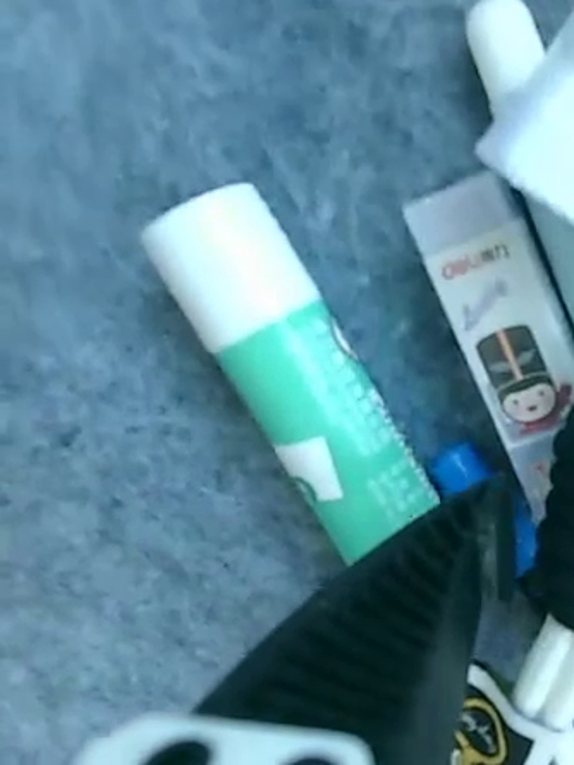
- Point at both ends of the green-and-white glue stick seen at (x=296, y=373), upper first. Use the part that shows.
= (x=190, y=200) and (x=395, y=534)
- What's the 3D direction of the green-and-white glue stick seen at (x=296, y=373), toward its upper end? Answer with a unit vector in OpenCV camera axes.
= x=-0.50, y=-0.86, z=-0.05
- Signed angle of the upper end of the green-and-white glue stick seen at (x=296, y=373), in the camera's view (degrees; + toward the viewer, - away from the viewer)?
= 3
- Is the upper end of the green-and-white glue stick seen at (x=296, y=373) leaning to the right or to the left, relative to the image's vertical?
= left
